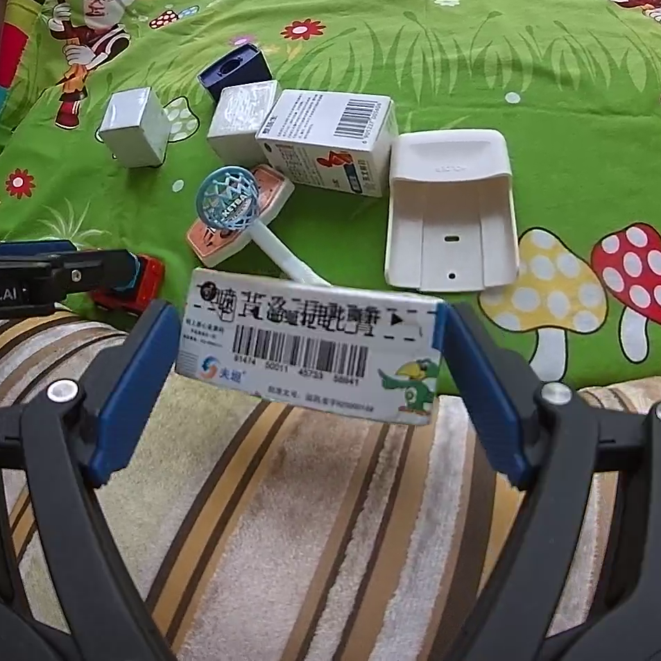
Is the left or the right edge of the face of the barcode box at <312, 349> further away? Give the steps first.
Normal (right, down, forward): (-0.25, -0.04, -0.97)
Result: the left edge

